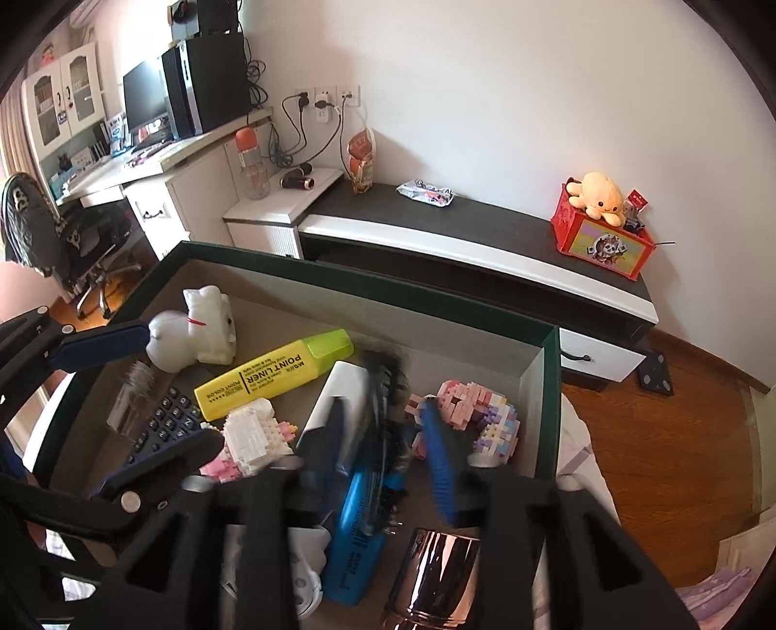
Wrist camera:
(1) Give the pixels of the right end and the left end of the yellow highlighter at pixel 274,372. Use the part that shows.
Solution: 350,339 and 198,405
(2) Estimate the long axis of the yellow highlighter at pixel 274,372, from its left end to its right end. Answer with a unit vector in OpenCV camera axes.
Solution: (0.81, -0.33, 0.48)
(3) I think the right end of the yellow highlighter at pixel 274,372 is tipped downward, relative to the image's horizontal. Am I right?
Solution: No.
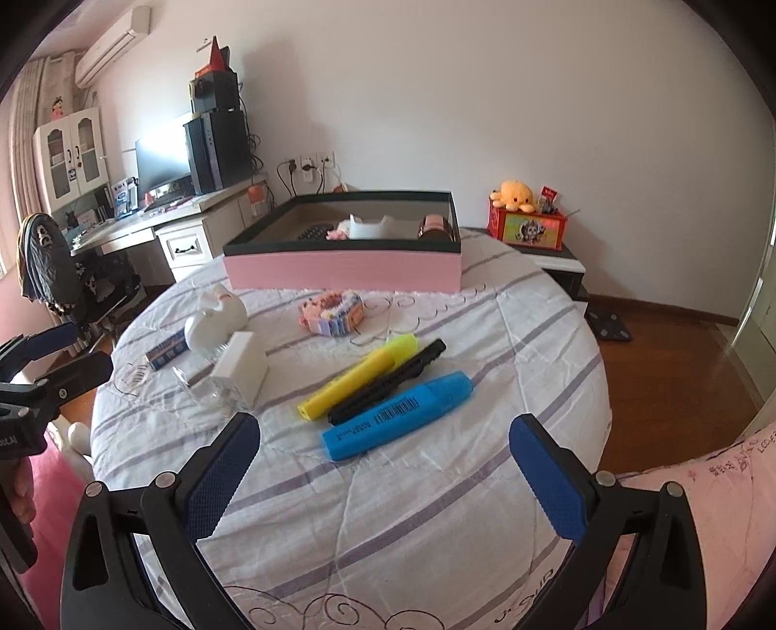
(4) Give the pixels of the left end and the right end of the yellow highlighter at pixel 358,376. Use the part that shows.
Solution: 301,415 and 415,337
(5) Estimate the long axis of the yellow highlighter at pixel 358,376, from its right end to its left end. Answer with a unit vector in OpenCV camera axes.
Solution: (-0.74, 0.45, -0.51)
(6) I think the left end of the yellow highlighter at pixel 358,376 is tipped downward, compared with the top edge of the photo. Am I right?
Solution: Yes.
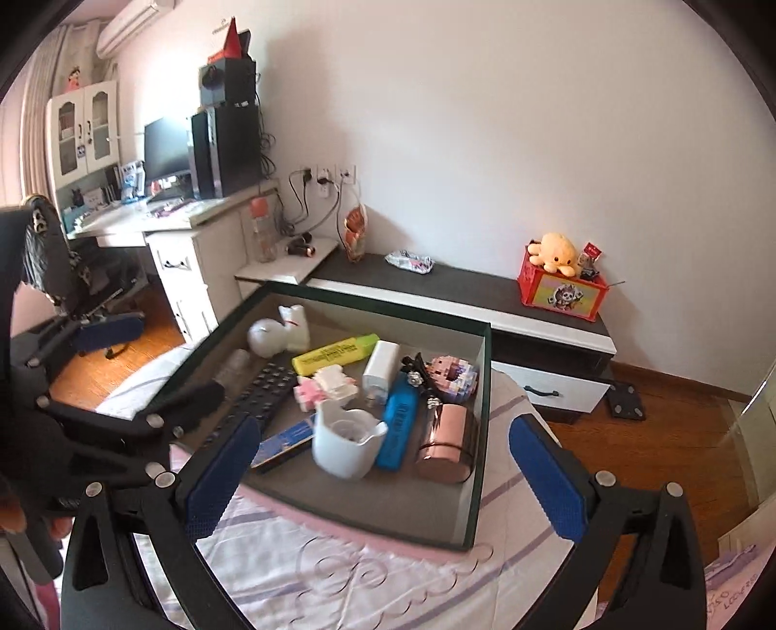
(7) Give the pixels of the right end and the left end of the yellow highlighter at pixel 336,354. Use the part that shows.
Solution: 379,341 and 293,367
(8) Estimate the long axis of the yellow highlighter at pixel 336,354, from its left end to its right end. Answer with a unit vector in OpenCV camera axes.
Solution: (0.78, -0.19, 0.59)
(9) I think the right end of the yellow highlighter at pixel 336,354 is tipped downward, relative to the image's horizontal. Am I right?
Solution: No.
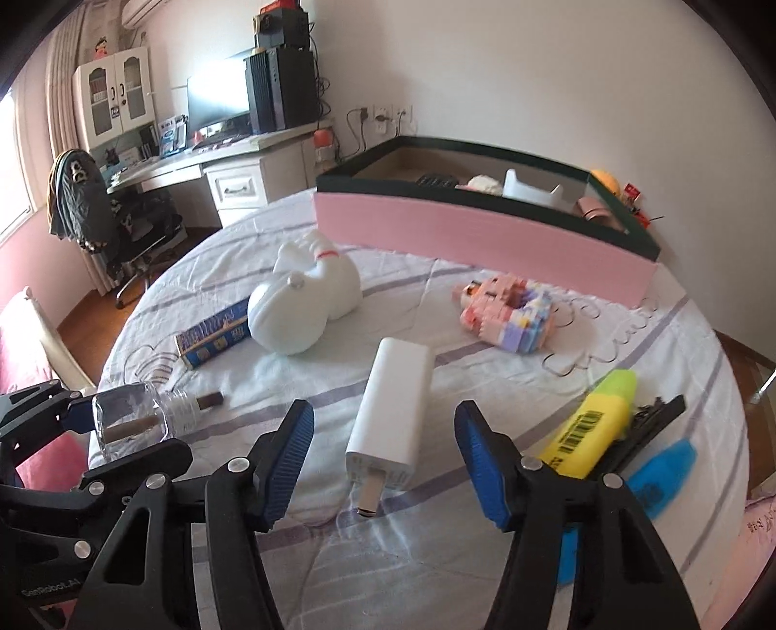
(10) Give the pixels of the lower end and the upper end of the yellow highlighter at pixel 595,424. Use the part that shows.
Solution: 555,474 and 630,369
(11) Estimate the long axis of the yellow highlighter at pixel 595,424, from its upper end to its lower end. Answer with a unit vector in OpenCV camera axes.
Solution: (-0.83, 0.42, -0.38)
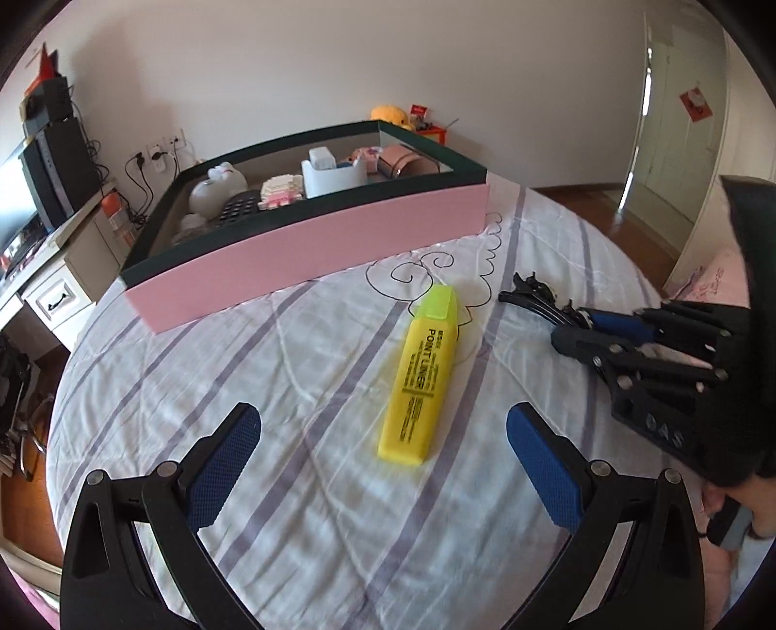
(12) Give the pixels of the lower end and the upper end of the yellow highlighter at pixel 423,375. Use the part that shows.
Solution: 398,463 and 444,285
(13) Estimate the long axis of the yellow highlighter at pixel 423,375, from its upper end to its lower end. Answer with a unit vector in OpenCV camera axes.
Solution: (-0.28, 0.75, -0.60)
